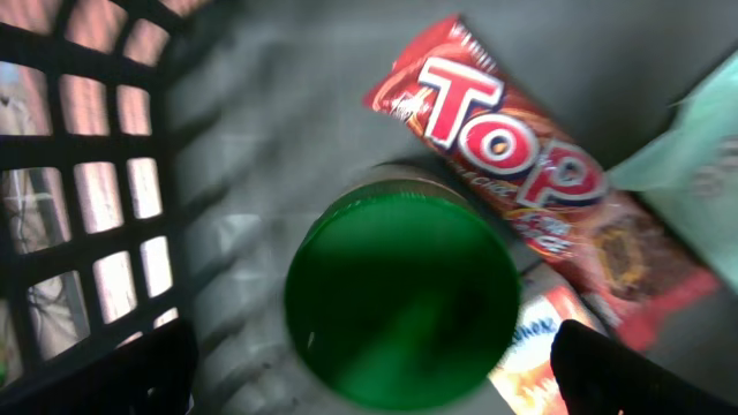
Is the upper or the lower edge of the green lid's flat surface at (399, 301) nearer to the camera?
upper
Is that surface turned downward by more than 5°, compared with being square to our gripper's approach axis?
no
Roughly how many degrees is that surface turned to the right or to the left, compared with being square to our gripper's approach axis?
2° left
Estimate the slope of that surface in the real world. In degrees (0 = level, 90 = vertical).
0°
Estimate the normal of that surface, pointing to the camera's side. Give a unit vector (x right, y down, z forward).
x=-0.05, y=0.19, z=-0.98
